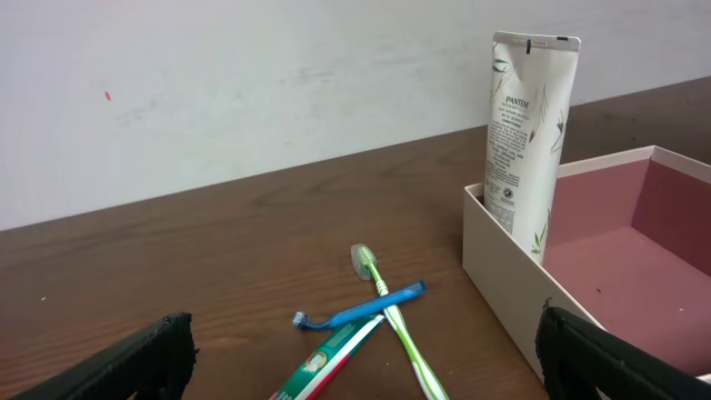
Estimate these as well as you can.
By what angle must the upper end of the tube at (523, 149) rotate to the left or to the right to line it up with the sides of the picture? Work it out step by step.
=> Ends: upper (530, 29); lower (515, 259)
Result: Turn it 4° to the left
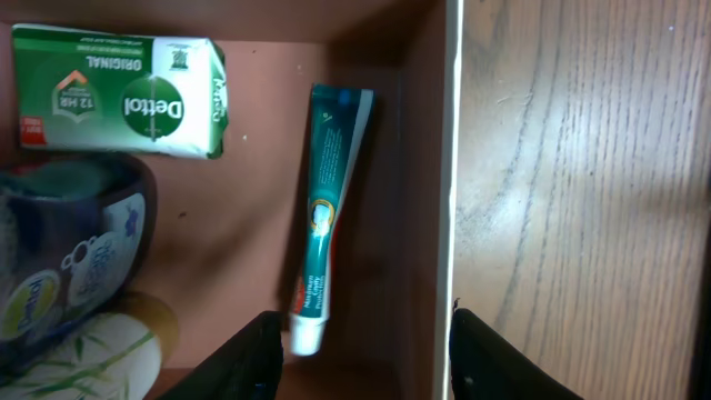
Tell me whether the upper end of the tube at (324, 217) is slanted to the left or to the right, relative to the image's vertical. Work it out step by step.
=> Ends: upper (344, 85); lower (303, 355)
Result: To the right
